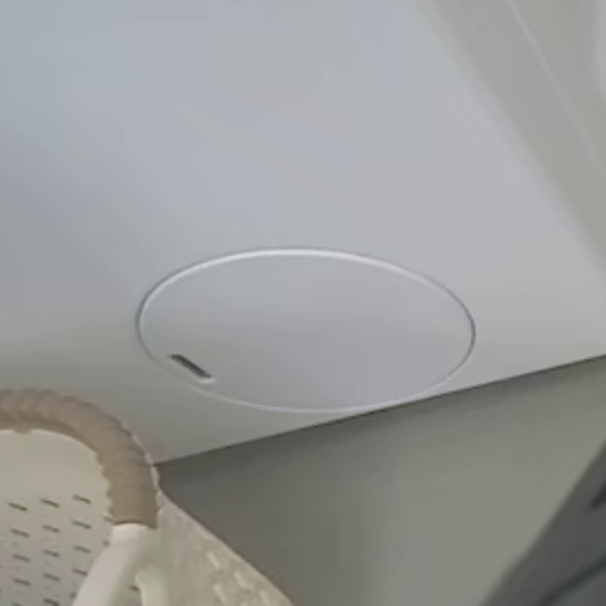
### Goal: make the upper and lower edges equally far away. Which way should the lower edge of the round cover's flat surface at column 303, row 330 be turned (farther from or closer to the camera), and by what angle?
Turn it closer to the camera by 58°

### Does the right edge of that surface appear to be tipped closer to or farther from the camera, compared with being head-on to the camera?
Closer to the camera

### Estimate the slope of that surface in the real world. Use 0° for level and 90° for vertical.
89°

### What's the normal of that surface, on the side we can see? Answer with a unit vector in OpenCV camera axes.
x=-0.10, y=0.83, z=-0.55

